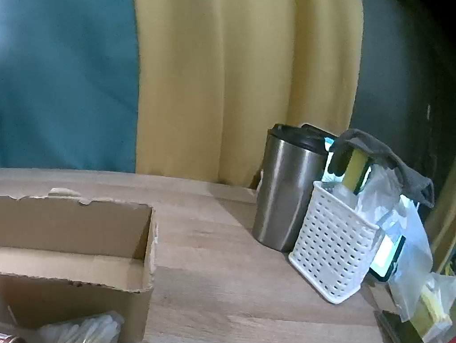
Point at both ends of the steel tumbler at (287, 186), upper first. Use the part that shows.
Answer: (299, 123) and (268, 247)
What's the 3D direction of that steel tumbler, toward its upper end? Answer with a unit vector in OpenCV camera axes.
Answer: [0.18, -0.94, -0.29]
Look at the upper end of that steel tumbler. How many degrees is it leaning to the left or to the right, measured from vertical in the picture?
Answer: 14° right.
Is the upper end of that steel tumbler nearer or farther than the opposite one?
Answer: Nearer.
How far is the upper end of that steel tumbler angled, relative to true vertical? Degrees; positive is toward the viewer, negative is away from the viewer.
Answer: 1
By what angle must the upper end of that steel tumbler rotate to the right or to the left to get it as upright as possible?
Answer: Turn it 3° right.
